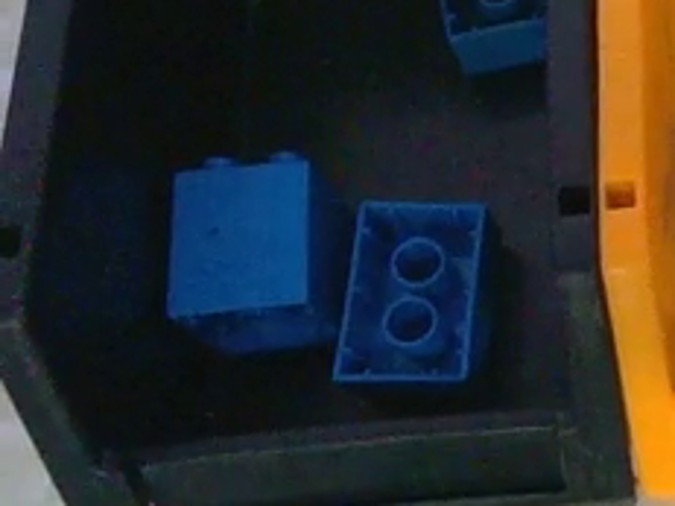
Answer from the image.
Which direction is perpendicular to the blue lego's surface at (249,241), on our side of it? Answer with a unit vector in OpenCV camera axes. [-0.31, -0.37, -0.88]
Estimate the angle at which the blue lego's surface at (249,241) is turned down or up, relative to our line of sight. 24 degrees up
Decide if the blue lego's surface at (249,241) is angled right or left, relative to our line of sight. Left
